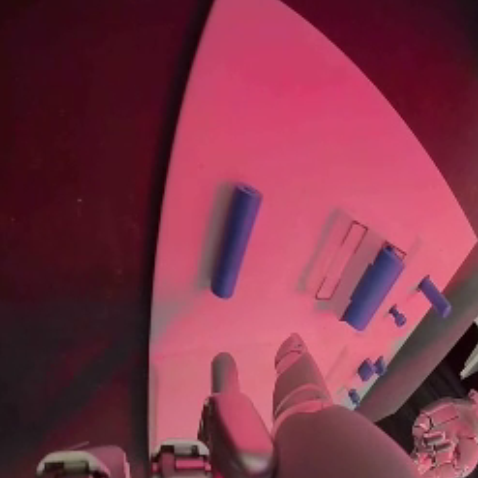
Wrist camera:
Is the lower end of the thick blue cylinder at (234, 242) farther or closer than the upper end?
farther
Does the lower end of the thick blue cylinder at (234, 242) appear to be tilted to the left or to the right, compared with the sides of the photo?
to the left
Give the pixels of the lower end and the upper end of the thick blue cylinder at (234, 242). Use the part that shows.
(219, 297) and (250, 186)
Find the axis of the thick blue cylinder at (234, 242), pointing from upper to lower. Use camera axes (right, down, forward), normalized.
x=-0.30, y=0.90, z=0.31
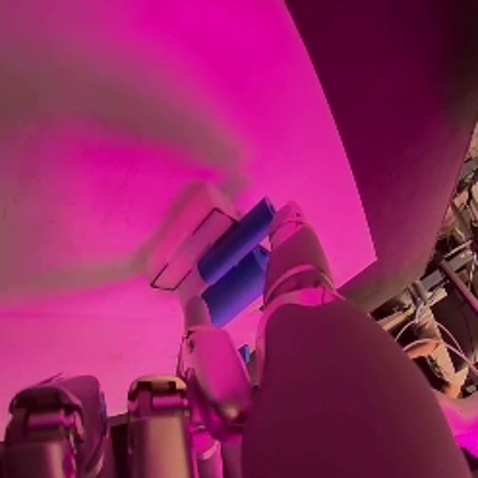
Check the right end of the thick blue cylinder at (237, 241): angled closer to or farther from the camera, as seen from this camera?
closer to the camera
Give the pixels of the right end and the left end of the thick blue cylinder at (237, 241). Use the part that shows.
(273, 207) and (202, 277)
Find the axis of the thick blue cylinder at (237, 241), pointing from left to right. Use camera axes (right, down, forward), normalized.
x=0.73, y=-0.57, z=-0.37
